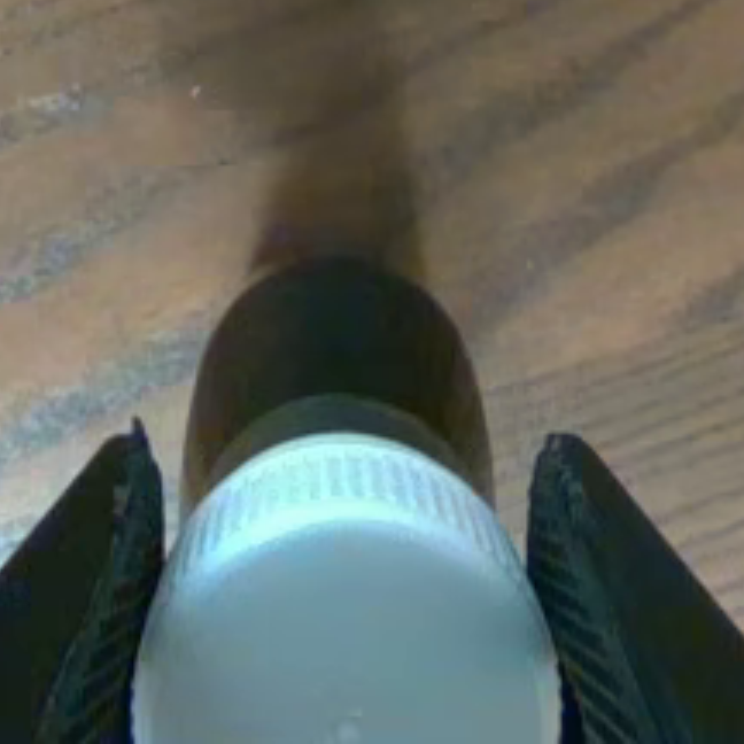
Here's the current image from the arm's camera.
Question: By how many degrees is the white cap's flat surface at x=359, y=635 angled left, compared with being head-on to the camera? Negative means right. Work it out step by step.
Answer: Normal (right, down, forward): x=0.13, y=0.12, z=-0.98
Result: -7

